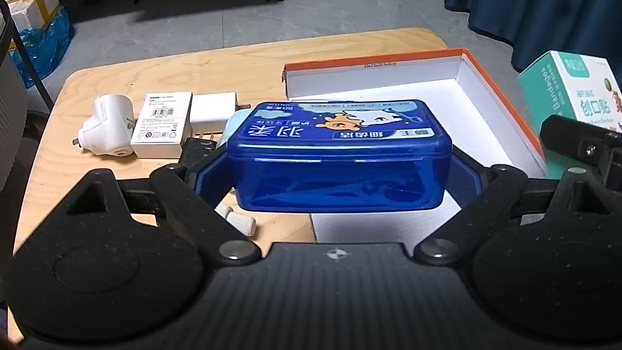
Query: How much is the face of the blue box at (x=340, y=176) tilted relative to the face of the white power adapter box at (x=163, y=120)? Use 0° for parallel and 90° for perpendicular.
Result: 62 deg
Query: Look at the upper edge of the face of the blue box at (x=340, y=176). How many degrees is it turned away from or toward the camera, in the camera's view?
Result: 29 deg toward
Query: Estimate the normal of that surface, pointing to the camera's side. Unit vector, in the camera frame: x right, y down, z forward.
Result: (-0.09, 0.48, -0.87)
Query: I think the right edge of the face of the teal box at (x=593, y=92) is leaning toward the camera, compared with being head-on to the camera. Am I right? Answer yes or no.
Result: no
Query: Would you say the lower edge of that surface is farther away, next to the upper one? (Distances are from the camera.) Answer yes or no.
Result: no
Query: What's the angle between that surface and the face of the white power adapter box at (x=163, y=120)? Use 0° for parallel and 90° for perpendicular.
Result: 21 deg
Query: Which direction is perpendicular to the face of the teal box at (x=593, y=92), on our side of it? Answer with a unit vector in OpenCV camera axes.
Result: (0.17, -0.26, -0.95)
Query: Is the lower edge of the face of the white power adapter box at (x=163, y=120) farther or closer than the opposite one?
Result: closer
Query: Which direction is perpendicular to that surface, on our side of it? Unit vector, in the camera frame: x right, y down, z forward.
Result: (-0.01, -0.56, -0.83)
